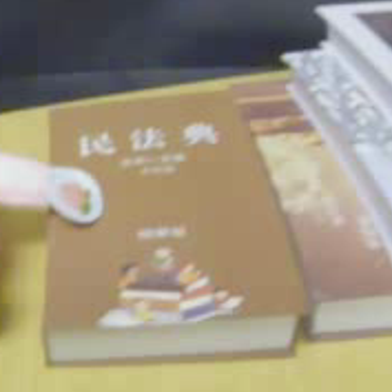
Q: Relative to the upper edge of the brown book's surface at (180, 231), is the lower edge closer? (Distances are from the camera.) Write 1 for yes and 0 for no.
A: 1
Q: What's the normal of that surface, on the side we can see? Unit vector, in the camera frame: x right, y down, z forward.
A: (-0.03, -0.79, -0.62)
